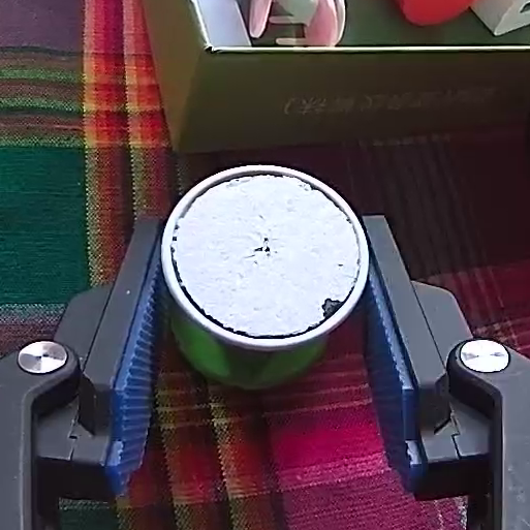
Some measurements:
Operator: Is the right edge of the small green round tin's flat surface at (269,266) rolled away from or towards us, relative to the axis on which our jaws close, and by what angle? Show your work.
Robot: Normal (right, down, forward): [0.09, -0.41, -0.91]
Line between the fingertips: [1.00, 0.00, 0.02]
Result: away from us by 4°
